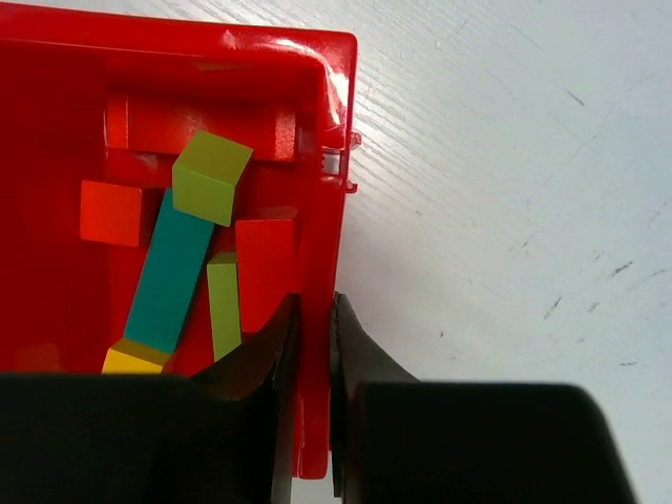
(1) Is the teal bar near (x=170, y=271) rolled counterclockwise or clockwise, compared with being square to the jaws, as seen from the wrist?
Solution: Clockwise
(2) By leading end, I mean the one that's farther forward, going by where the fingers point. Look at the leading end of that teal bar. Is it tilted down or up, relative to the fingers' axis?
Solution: Up
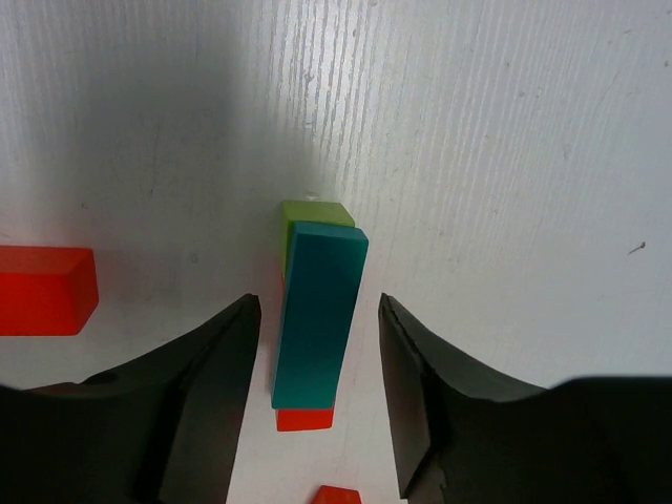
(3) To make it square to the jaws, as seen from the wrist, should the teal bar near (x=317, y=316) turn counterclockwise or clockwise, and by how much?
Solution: Turn it 9° counterclockwise
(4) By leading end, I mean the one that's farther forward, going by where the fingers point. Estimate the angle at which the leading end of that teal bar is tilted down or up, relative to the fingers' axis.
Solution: 61° up
